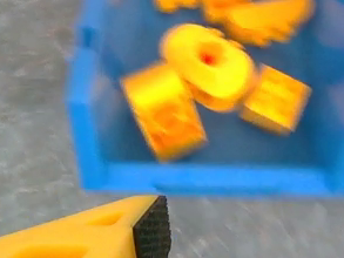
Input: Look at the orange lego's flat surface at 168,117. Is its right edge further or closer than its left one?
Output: further
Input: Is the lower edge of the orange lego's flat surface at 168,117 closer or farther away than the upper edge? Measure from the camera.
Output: farther away
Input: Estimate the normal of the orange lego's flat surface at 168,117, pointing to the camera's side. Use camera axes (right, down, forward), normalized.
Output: x=0.26, y=0.36, z=-0.89
